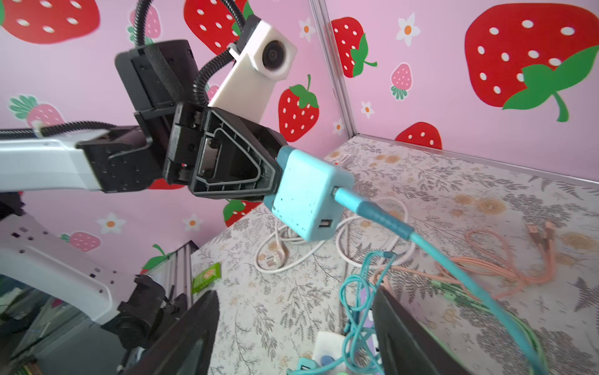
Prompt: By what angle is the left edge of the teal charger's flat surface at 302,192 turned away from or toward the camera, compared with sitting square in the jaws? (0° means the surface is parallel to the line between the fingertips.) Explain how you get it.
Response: Normal (right, down, forward): x=-0.66, y=-0.07, z=-0.75
Line between the fingertips: x=1.00, y=0.00, z=0.03
Result: 43 degrees away from the camera

